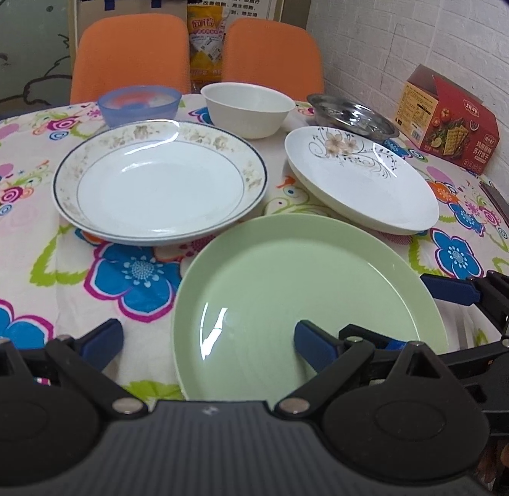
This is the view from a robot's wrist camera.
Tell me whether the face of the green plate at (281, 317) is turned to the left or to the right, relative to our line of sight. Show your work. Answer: Normal (right, down, forward): x=0.21, y=-0.65, z=-0.73
Result: to the right
